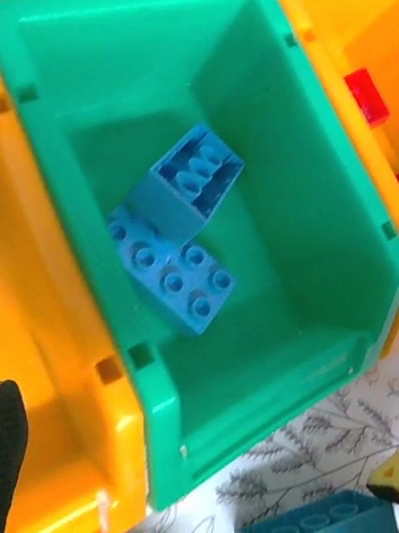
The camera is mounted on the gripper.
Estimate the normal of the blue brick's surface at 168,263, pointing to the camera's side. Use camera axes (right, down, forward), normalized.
[0.33, -0.06, -0.94]

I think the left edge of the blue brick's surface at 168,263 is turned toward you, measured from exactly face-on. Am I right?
Yes.

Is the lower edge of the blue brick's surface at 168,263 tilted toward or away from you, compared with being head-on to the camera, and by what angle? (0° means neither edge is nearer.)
4° toward.

